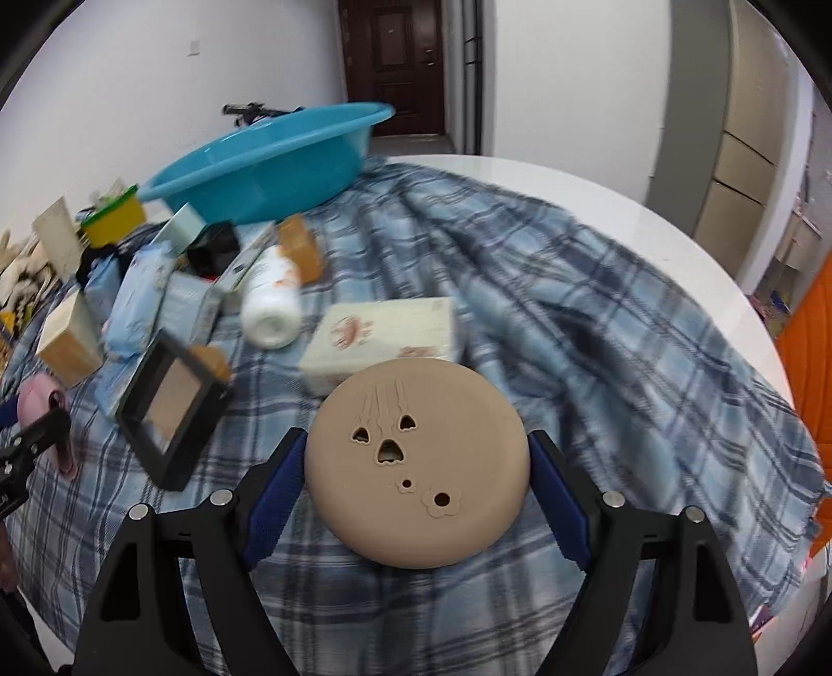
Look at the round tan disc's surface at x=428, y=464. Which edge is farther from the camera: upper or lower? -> the upper edge
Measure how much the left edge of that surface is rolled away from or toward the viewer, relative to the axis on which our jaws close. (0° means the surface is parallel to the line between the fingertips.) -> away from the viewer by 4°
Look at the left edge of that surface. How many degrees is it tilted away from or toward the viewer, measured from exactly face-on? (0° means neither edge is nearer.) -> away from the viewer by 2°
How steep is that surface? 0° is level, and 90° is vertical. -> 2°
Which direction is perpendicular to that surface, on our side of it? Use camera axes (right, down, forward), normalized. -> [-0.07, -0.64, -0.77]
